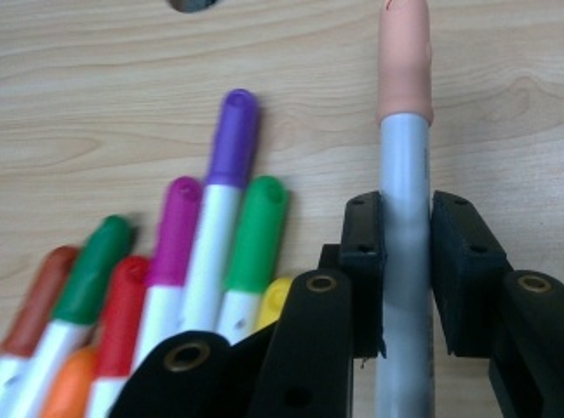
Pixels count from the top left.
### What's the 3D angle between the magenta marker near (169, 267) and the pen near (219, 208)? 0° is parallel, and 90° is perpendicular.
1 degree

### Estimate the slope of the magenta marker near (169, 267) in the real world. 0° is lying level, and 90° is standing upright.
0 degrees

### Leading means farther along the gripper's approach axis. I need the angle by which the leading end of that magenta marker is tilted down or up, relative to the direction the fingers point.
Up by 56 degrees

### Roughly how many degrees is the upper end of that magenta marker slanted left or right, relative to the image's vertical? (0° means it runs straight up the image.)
Right by 13 degrees

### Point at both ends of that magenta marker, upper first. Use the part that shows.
(189, 177) and (147, 366)

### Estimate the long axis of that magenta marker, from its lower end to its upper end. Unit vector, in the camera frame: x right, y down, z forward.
(0.15, -0.96, 0.24)

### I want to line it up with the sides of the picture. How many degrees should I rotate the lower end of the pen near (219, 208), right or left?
Turn it right by 13 degrees

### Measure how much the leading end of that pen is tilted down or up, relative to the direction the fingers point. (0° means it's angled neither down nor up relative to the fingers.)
Up by 57 degrees

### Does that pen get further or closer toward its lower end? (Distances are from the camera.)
Closer

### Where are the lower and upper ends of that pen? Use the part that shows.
(192, 331) and (246, 91)

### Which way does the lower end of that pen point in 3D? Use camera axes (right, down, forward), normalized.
(-0.17, 0.96, -0.23)

